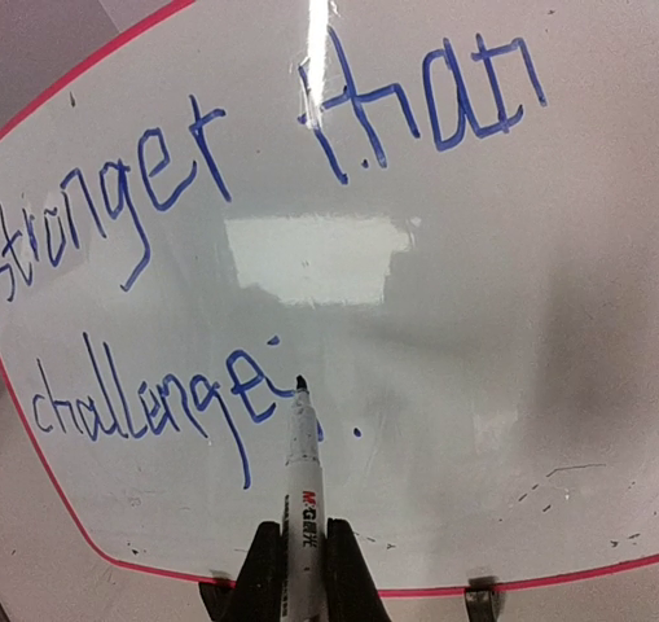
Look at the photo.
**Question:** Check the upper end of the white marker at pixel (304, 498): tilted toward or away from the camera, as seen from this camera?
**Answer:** Away from the camera.

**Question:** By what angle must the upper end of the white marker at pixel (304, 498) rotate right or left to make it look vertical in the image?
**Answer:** 0 degrees.

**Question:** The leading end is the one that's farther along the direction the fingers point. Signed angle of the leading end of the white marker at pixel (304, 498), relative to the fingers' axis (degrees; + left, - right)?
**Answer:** 0

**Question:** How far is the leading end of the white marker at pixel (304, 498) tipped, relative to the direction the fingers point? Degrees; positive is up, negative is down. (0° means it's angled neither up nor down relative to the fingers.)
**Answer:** 3

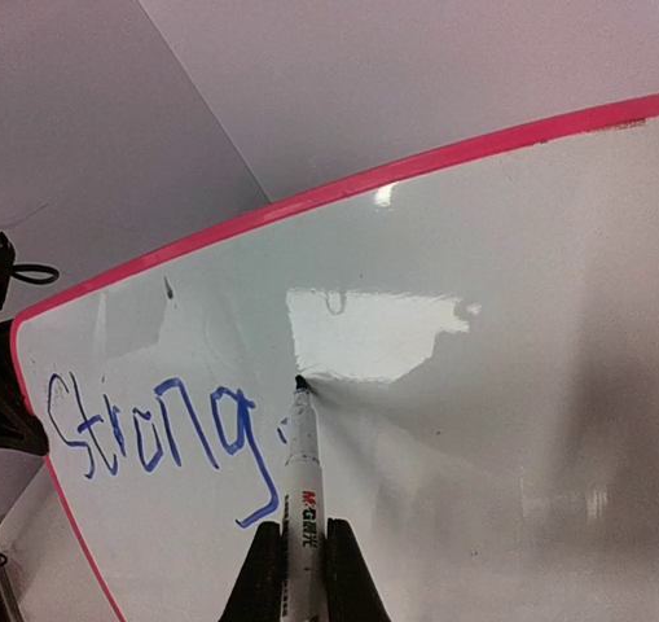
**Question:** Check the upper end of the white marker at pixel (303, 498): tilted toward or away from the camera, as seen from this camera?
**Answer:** Away from the camera.

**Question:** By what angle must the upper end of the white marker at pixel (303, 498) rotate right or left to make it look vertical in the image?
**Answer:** Turn it right by 1 degree.

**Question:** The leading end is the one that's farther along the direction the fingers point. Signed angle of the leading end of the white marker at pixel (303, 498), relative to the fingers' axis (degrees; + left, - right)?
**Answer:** 1

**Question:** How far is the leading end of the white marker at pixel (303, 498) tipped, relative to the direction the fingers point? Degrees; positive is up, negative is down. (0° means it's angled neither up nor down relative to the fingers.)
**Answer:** -7

